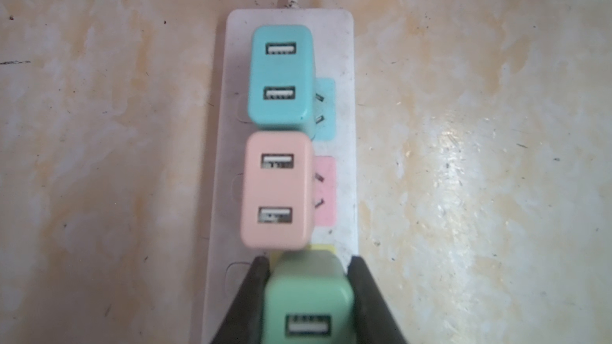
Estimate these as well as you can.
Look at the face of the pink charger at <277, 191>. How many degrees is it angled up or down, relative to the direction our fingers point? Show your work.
Normal (right, down, forward): [-0.01, -0.05, -1.00]
Fingers: [0.00, -0.60, 0.80]
Result: 39 degrees up
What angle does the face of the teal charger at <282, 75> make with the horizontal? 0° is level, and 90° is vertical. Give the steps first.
Normal (right, down, forward): [-0.02, -0.06, -1.00]
Up: [-0.04, -0.04, -1.00]
Result: 2 degrees
